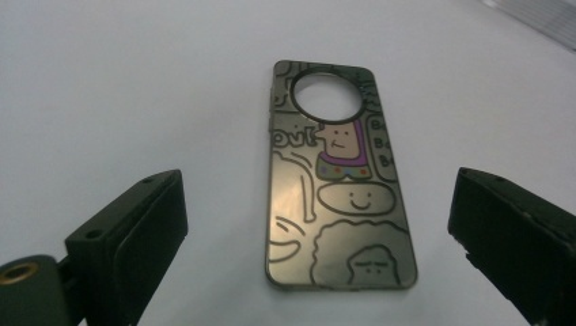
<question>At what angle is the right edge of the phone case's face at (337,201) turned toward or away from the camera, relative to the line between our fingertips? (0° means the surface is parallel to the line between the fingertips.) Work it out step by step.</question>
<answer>Normal (right, down, forward): (0.11, -0.51, -0.85)
Line between the fingertips: (1.00, 0.00, 0.00)
Result: 6 deg away</answer>
